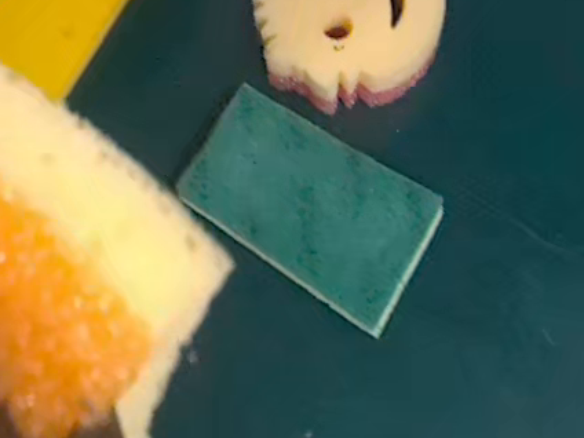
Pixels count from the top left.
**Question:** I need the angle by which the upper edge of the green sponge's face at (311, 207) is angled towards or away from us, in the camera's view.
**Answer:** 16 degrees away.

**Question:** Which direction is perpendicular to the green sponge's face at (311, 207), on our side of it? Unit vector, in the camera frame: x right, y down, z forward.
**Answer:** x=-0.04, y=-0.26, z=-0.96

